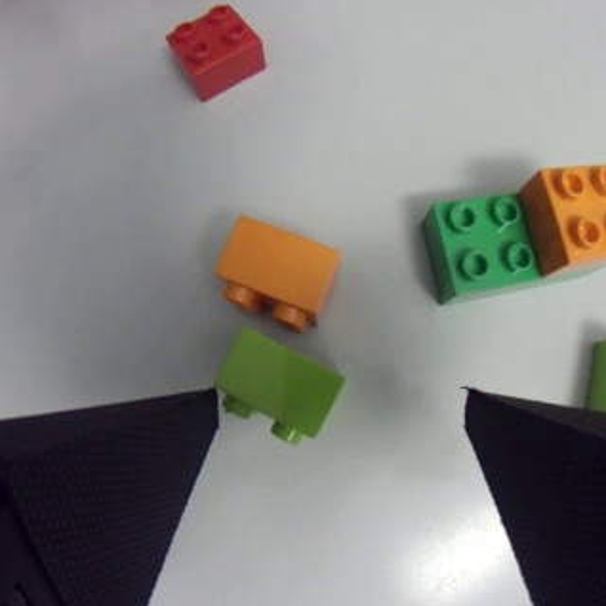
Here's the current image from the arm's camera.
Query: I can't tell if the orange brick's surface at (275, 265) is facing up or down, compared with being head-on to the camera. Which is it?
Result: up
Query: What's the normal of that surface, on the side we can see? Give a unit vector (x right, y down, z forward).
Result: (-0.05, -0.15, -0.99)
